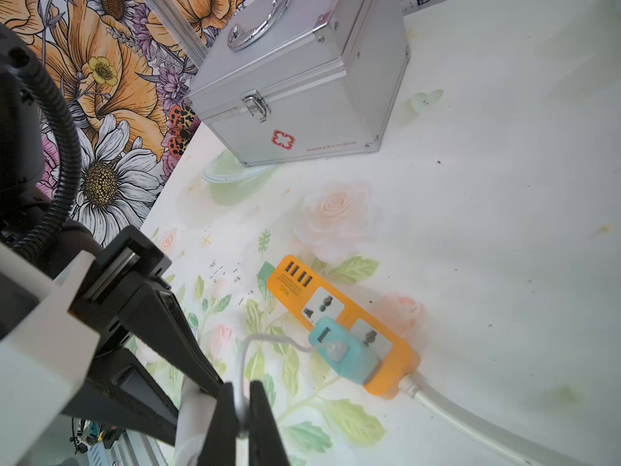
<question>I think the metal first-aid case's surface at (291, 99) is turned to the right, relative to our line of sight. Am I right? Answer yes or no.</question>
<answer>no</answer>
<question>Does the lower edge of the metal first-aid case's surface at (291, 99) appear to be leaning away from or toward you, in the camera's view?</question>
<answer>away from me</answer>
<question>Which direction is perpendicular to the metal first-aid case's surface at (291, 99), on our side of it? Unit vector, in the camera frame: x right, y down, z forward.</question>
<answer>[-0.33, 0.86, -0.39]</answer>
